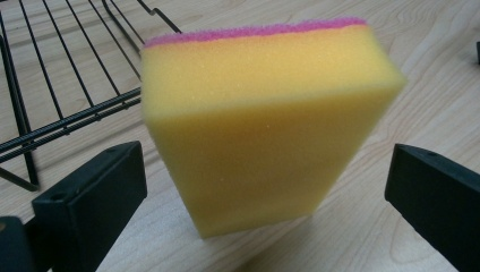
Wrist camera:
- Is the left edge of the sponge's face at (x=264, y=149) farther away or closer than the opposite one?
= Closer
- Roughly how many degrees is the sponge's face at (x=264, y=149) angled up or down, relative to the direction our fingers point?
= Down by 37°
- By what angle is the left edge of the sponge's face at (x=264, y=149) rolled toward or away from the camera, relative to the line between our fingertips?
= Toward by 11°
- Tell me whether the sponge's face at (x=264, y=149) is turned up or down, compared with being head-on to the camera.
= Down
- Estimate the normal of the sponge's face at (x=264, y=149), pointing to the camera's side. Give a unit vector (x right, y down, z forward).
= (0.20, 0.80, -0.57)
